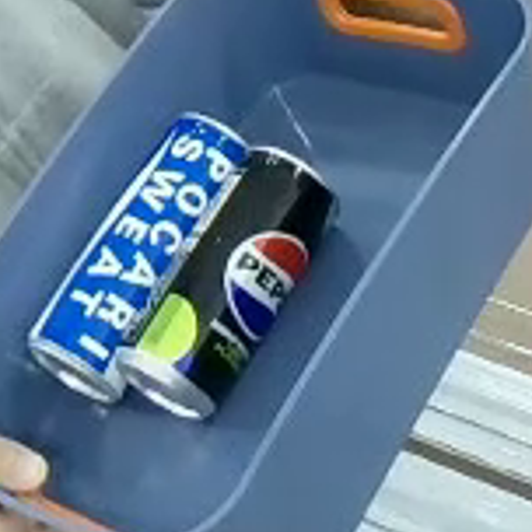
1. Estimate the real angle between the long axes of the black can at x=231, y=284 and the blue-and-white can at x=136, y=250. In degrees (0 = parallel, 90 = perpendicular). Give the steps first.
Ends: upper x=309, y=165; lower x=157, y=405
Axis, lower to upper (right, down, forward): [0.51, -0.81, 0.29]
Other ends: upper x=220, y=123; lower x=57, y=380
Other axis, lower to upper: [0.48, -0.80, 0.36]
Result: 5 degrees
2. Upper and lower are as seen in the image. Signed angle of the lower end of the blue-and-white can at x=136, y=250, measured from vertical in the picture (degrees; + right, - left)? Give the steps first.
Ends: lower x=57, y=380; upper x=220, y=123
Result: -32
